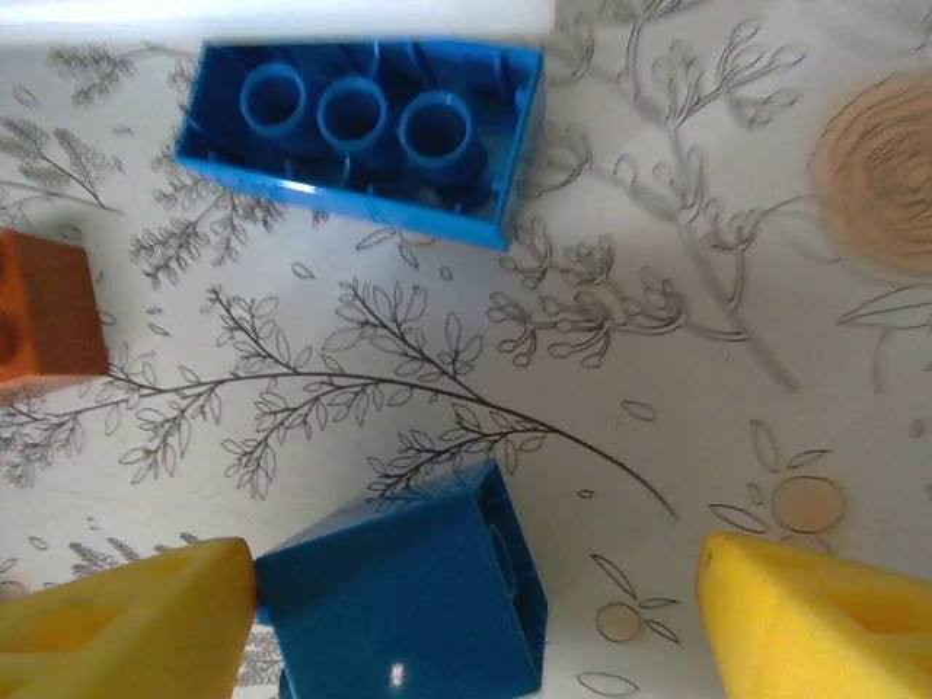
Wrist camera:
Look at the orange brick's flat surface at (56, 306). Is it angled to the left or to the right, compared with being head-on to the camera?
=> right
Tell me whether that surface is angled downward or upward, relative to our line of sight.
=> up
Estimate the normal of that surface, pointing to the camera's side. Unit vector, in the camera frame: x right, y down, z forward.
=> (0.96, -0.25, -0.13)
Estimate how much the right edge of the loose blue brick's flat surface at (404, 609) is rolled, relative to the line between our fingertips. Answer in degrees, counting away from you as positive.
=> -8
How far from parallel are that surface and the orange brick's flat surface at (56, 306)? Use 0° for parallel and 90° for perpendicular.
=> 90 degrees
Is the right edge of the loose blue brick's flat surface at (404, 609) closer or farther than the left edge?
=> closer
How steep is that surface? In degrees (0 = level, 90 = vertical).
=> 2 degrees
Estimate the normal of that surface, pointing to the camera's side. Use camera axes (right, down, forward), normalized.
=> (-0.15, -0.08, -0.98)
